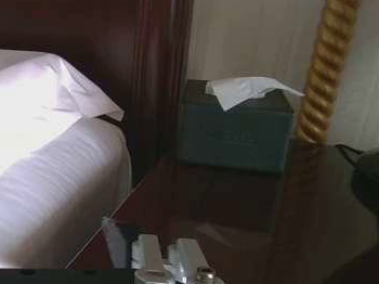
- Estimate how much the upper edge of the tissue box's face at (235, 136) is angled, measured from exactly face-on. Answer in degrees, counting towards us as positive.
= 23
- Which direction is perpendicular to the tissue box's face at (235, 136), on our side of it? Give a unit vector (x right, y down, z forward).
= [0.00, 0.41, -0.91]
